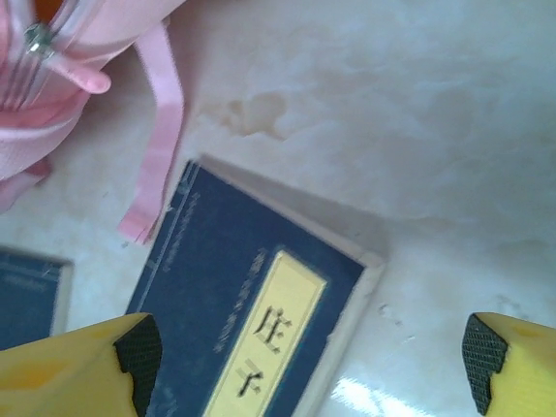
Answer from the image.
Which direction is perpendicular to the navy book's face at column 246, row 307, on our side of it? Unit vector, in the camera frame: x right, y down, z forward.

x=-0.59, y=-0.12, z=-0.80

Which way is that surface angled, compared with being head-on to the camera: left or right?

Left

